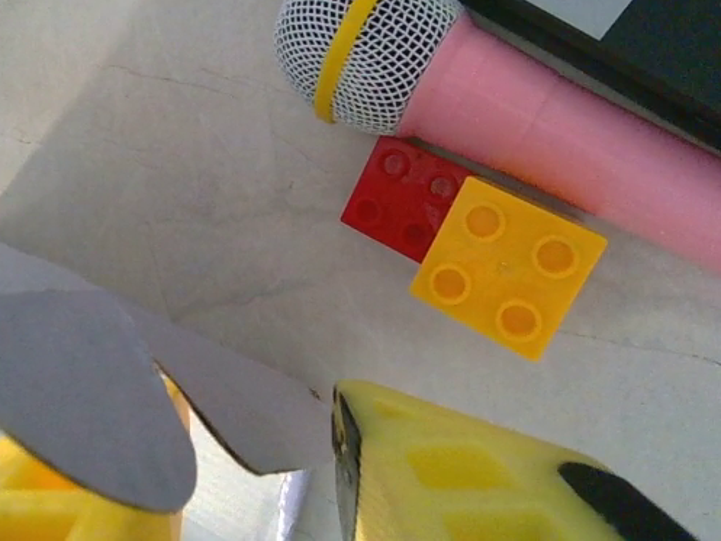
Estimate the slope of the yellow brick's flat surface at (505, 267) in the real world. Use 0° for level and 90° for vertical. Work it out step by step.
Normal (right, down, forward): (-0.21, 0.12, -0.97)
Up: (-0.26, 0.15, -0.95)
Result: 4°.
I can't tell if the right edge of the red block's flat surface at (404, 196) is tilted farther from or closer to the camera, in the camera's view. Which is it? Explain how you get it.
Normal (right, down, forward): (-0.32, 0.15, -0.94)
Result: Closer.
